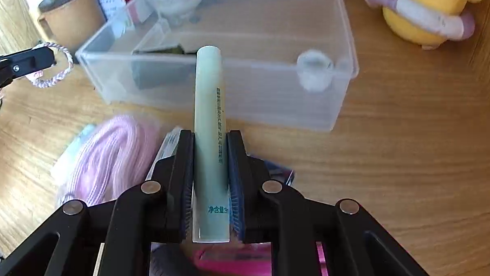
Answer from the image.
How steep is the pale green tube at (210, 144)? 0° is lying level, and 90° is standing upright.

10°.

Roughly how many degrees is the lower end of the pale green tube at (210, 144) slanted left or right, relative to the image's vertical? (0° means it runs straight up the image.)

1° right.

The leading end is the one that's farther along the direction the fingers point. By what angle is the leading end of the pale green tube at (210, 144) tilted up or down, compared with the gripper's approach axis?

37° up.

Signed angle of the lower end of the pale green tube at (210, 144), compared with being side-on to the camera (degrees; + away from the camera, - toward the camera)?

-27

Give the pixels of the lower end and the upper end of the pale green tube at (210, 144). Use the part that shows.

(211, 242) and (209, 45)

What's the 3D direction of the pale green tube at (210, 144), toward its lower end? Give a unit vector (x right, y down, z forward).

x=0.08, y=0.91, z=-0.40

